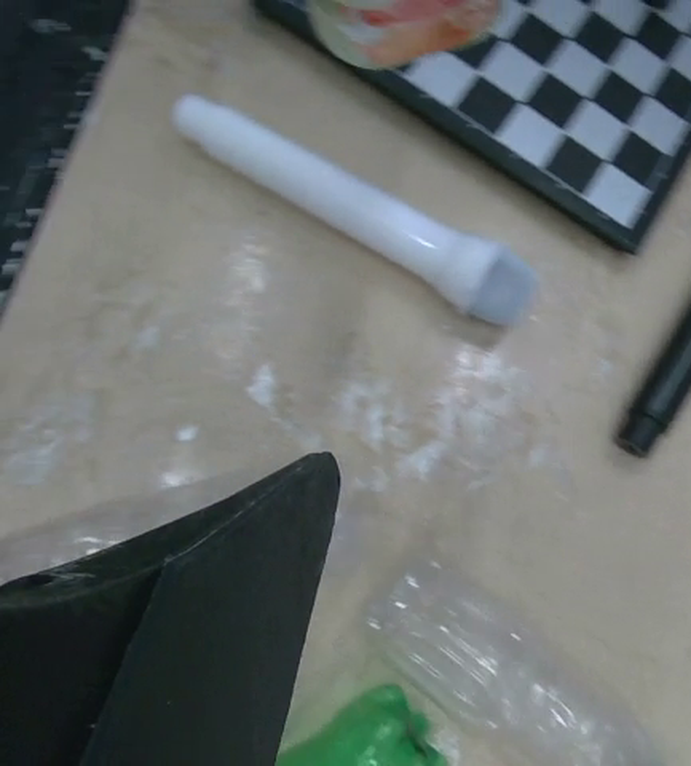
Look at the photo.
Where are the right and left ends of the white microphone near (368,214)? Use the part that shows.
(528,305) and (175,106)
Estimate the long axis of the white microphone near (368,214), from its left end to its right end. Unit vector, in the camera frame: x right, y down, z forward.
[0.84, 0.49, -0.22]
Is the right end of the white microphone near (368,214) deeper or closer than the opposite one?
Closer
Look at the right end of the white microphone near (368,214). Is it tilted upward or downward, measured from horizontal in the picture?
Down
